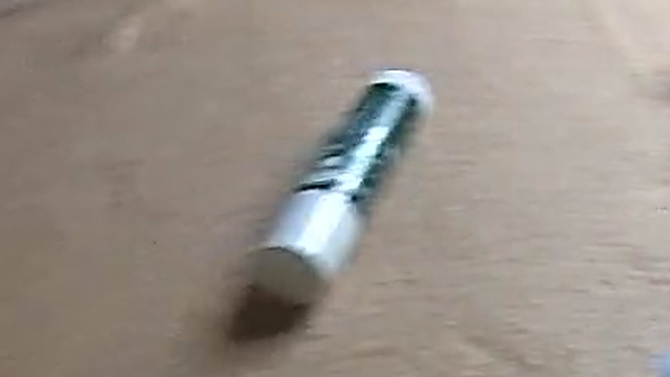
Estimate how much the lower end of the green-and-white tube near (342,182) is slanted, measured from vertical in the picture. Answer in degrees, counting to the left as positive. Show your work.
Ends: lower (280,297); upper (408,69)
Result: 29
